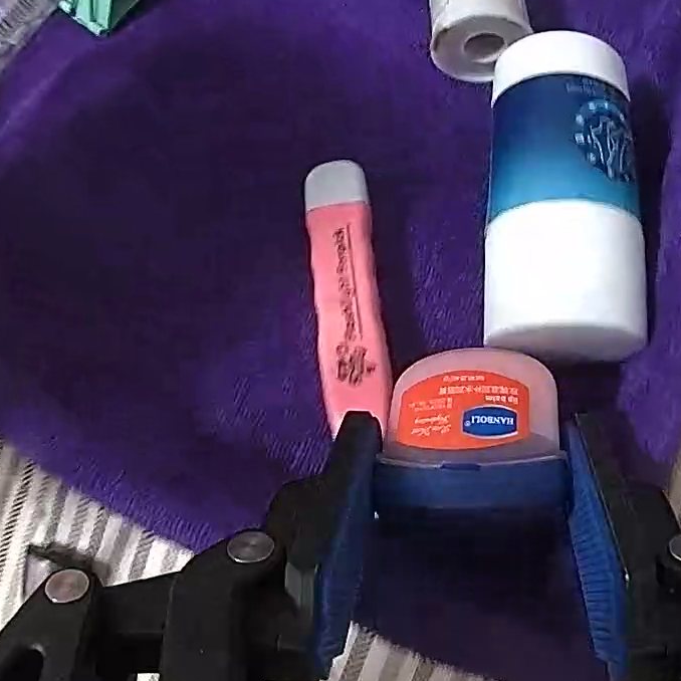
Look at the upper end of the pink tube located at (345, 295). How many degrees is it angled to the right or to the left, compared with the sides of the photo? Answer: 7° left
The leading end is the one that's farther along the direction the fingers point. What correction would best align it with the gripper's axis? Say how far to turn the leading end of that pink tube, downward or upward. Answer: turn it 54° down
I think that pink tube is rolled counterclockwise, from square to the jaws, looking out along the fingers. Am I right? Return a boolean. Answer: true
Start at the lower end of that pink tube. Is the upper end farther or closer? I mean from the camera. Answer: farther
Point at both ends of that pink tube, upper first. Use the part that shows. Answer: (330, 161) and (364, 428)
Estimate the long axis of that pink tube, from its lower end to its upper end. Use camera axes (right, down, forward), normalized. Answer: (-0.12, -0.95, 0.29)
